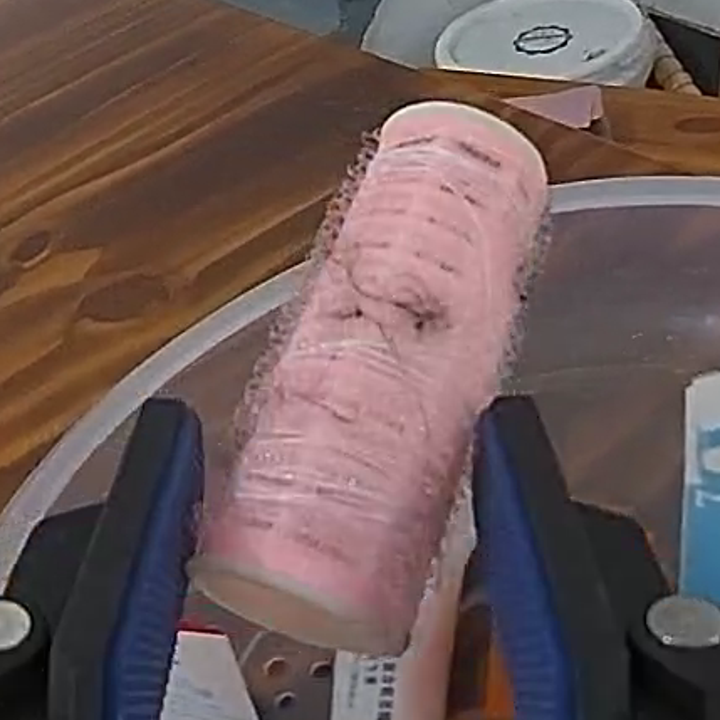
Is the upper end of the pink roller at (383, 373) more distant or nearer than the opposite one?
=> more distant
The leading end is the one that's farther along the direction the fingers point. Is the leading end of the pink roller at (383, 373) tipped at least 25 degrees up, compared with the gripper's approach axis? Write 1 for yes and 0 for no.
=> 1
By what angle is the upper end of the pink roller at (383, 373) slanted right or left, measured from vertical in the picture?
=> right by 21 degrees
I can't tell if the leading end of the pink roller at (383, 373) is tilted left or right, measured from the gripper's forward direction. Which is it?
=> right
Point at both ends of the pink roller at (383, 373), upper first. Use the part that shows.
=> (481, 110) and (281, 633)
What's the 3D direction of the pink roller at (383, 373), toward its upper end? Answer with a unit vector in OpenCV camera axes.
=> [0.33, -0.83, 0.44]
